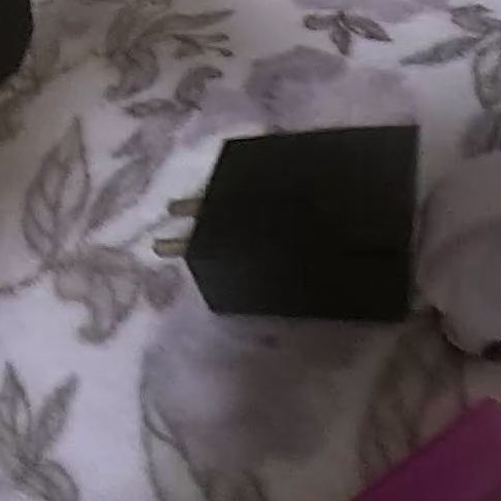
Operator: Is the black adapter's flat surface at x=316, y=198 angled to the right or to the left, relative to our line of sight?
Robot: To the left.
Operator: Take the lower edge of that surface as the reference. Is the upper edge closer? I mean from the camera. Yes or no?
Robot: No.
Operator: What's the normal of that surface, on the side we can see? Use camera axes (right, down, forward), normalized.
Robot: [-0.29, -0.60, -0.75]
